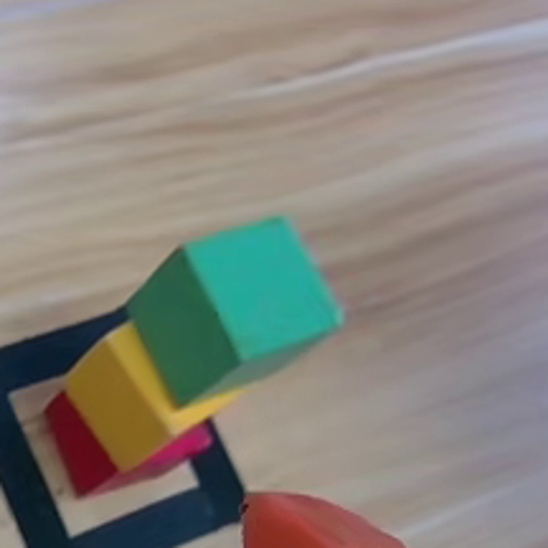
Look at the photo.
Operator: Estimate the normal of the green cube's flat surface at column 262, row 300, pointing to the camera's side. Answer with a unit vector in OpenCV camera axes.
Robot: (0.54, -0.43, -0.72)
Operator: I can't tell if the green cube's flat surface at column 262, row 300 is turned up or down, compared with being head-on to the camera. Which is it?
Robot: up
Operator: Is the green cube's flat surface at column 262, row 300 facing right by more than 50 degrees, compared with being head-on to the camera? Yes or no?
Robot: no
